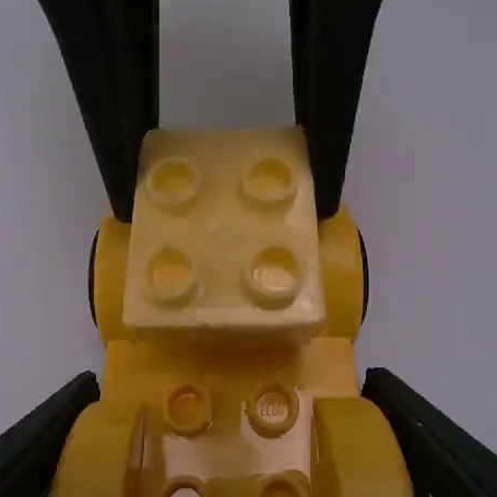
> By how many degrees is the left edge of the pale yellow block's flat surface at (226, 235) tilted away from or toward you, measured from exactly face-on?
5 degrees away from me
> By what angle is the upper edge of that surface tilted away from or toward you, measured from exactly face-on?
25 degrees away from me
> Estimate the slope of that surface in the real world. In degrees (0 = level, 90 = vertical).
10 degrees
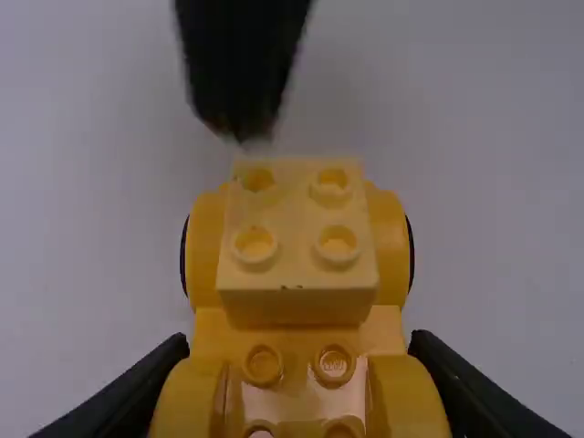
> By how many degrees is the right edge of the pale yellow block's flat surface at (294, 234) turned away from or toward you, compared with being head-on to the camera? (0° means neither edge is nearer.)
1 degree toward me
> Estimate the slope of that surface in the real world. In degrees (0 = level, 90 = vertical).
2 degrees
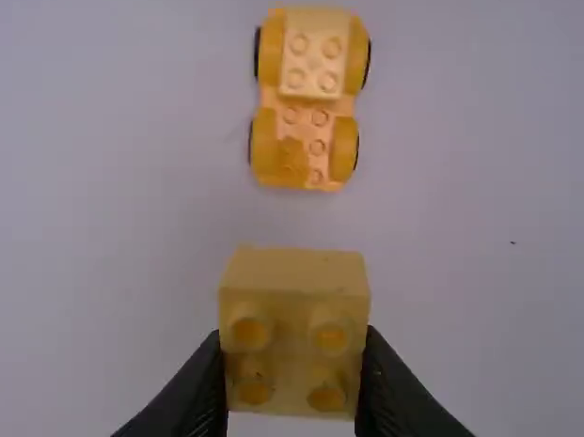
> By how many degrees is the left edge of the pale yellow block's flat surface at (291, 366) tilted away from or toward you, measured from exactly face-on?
5 degrees away from me
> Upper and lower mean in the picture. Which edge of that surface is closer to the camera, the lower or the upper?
The upper edge
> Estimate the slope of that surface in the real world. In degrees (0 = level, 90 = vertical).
9 degrees
